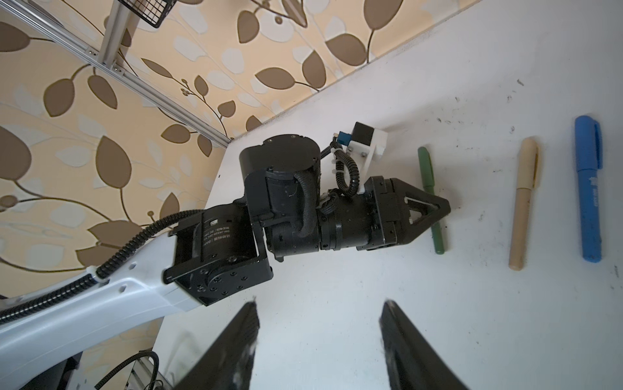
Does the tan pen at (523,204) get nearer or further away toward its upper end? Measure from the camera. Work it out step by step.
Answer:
Ends: upper (530,137); lower (515,270)
Axis, lower to upper (right, down, forward): x=0.36, y=-0.91, z=0.21
Result: Further away.
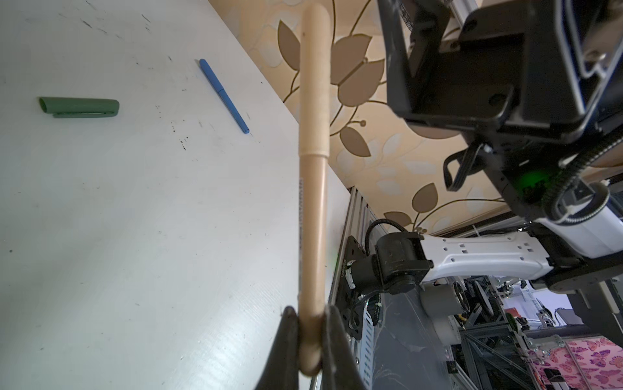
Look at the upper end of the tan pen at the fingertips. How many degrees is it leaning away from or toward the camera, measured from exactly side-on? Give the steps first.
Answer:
Ends: upper (316,3); lower (310,375)
Axis, lower to upper (right, down, forward): x=0.02, y=-1.00, z=0.00
Result: 1° away.
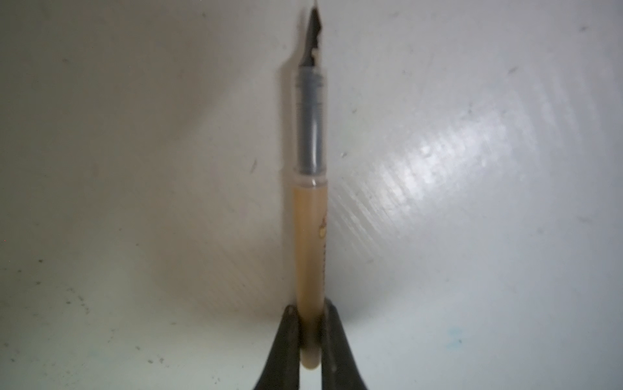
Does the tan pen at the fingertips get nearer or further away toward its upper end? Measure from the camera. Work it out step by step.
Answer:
Ends: upper (310,6); lower (311,369)
Axis, lower to upper (right, down, forward): x=0.00, y=-0.96, z=-0.29
Result: Nearer.
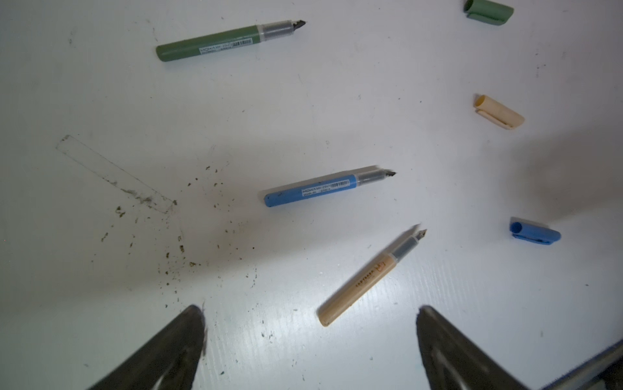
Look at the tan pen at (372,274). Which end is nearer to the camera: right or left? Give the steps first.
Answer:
Ends: left (319,320); right (425,229)
Axis, right to left (right, down, forward): x=-0.82, y=0.55, z=-0.19
Result: Left.
